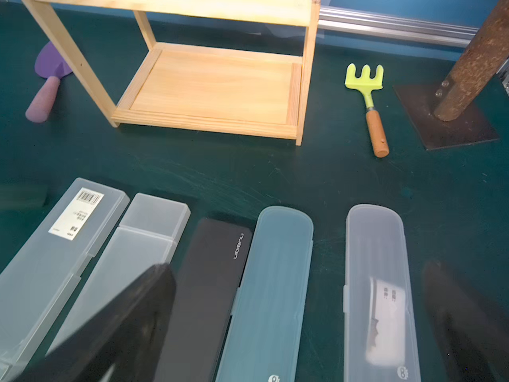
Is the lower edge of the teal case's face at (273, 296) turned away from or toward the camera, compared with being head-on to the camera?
toward
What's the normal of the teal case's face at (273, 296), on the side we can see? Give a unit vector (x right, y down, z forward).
(-0.02, -0.46, -0.89)
